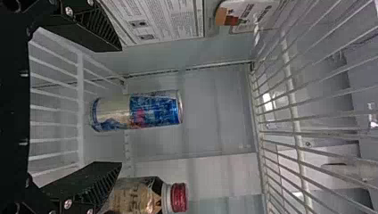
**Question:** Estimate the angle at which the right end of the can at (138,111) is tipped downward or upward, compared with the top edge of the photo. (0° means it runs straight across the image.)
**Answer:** upward by 6 deg

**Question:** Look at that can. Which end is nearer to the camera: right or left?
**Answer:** the right end

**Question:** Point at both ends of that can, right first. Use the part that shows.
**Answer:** (182,106) and (89,116)

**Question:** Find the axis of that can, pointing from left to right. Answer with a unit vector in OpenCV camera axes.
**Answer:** x=0.99, y=-0.11, z=-0.08

